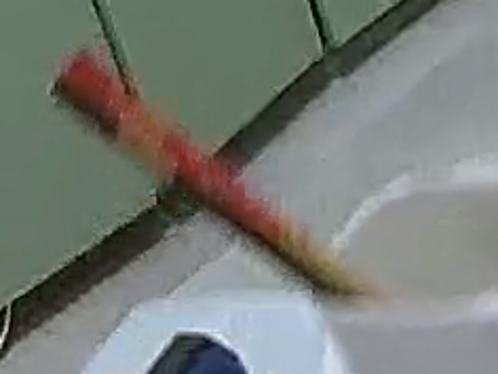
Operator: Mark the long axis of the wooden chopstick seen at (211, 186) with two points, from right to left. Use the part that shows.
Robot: (366, 301) and (61, 65)
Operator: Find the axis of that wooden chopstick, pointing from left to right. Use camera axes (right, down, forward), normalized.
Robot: (0.76, 0.57, 0.32)
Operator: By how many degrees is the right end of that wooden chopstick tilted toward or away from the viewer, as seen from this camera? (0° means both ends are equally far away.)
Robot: 18 degrees away from the viewer.
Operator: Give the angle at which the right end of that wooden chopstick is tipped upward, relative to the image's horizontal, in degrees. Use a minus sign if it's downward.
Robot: -38
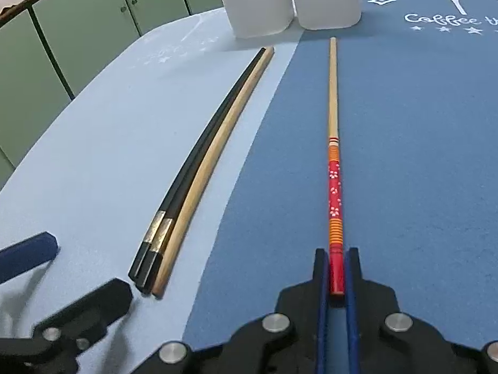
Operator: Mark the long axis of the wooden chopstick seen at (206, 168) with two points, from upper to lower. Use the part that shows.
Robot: (271, 46) and (155, 296)
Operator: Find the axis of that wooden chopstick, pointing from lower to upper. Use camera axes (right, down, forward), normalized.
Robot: (0.27, -0.76, 0.59)
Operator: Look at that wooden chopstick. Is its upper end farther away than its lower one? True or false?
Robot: True.
